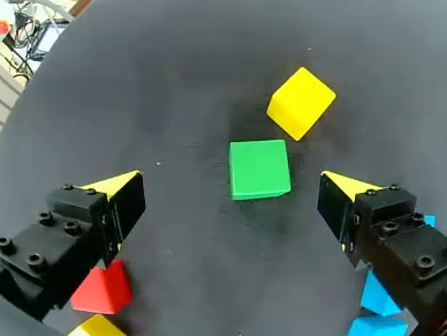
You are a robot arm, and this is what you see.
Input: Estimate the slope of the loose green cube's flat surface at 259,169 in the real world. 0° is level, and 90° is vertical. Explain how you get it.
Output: Normal (right, down, forward): x=-0.01, y=-0.18, z=-0.98
Up: x=-0.02, y=-0.18, z=-0.98
Result: 0 degrees
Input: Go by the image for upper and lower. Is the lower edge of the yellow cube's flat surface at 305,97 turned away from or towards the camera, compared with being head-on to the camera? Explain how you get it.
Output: Normal (right, down, forward): x=-0.03, y=-0.11, z=-0.99
Result: towards the camera
